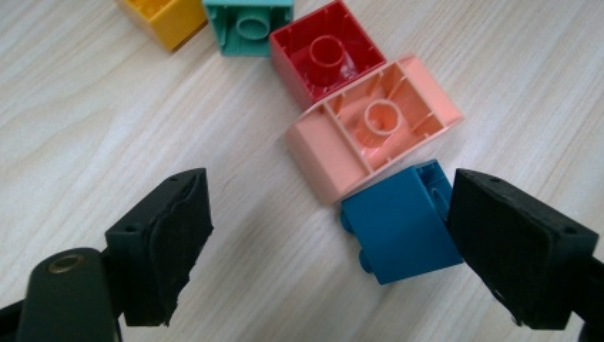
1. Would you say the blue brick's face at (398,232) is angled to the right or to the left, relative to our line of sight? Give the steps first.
Normal (right, down, forward): [-0.52, 0.07, -0.85]
Result: left
